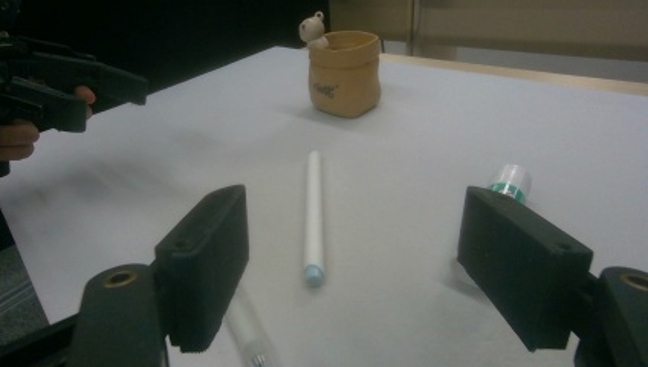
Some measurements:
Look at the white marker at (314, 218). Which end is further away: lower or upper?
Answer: upper
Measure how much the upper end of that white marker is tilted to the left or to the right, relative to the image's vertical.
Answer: 0°
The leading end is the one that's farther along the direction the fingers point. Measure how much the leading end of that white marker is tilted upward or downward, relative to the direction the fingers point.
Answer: up by 19°
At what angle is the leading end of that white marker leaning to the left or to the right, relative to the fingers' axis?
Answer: left by 1°
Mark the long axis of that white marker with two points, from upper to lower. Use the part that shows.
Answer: (314, 152) and (314, 286)
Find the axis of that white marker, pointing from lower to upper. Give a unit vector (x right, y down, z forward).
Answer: [-0.02, -0.59, 0.81]
